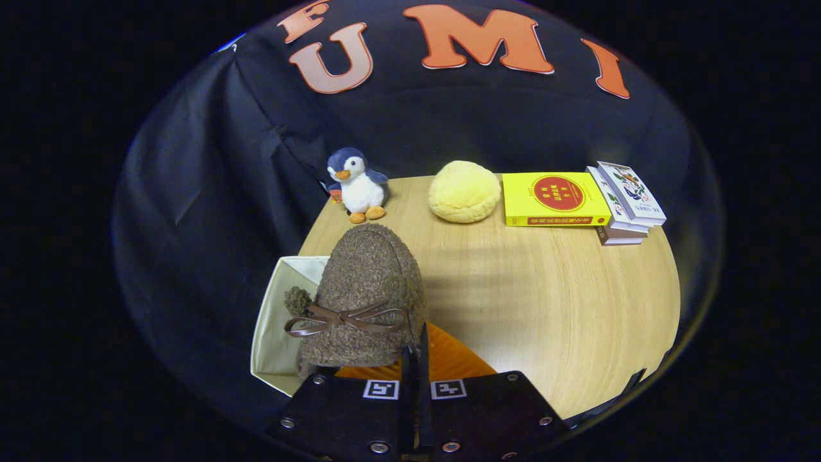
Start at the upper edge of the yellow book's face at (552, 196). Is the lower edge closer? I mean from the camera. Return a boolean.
True
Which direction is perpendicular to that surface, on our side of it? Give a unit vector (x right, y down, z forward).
(-0.40, -0.59, -0.70)
